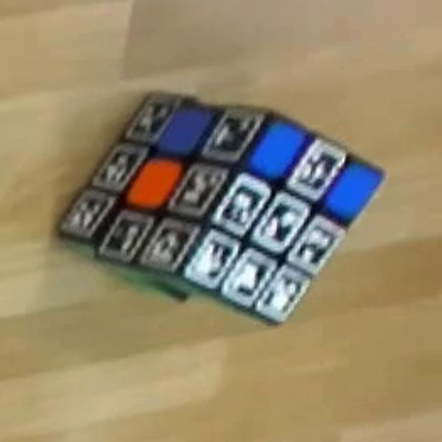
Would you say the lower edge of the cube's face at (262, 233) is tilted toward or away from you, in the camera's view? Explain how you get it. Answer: Normal (right, down, forward): (0.68, 0.13, -0.72)
Result: away
